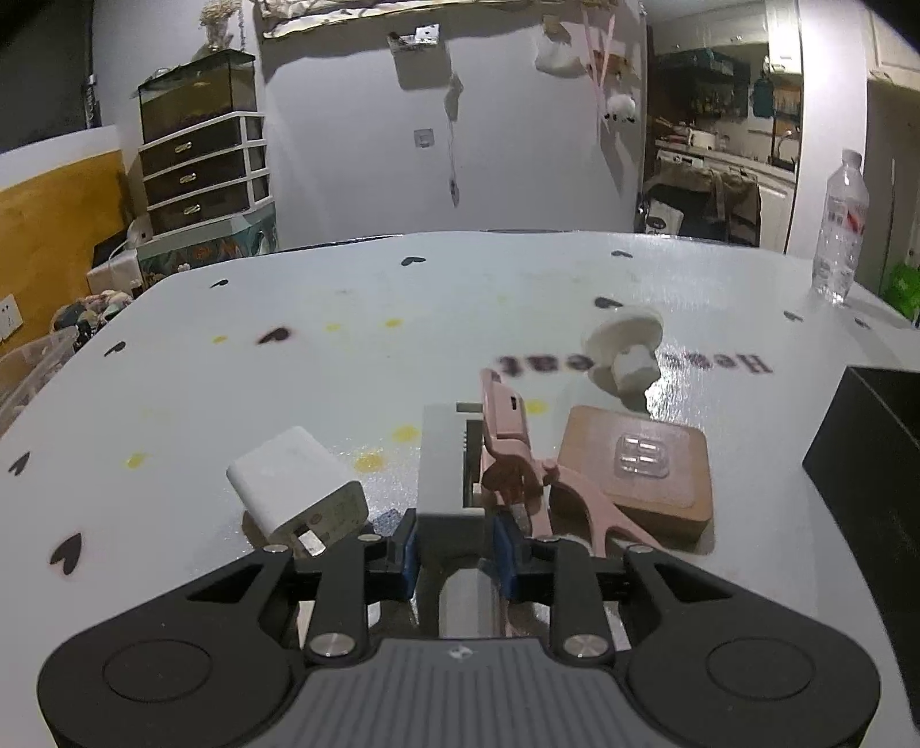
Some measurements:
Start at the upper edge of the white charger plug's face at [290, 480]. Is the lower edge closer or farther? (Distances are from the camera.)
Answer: closer
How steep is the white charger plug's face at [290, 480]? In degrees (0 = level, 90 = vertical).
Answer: 1 degree
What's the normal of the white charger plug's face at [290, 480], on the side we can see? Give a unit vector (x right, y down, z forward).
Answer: x=-0.04, y=-0.84, z=-0.54
